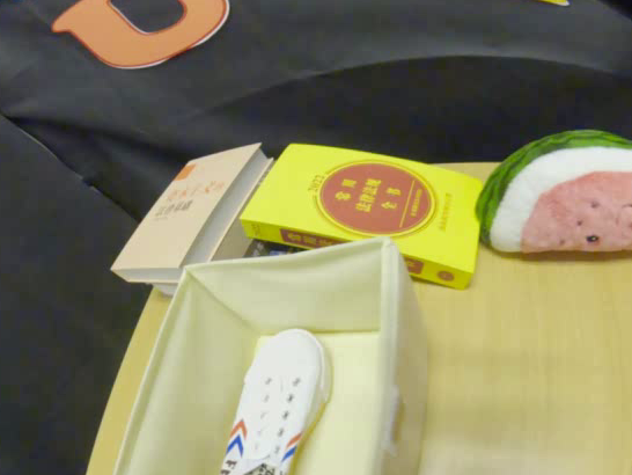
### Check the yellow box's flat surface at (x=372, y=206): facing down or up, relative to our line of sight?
Up.

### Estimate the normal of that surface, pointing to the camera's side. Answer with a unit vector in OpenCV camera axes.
x=-0.07, y=-0.61, z=-0.79

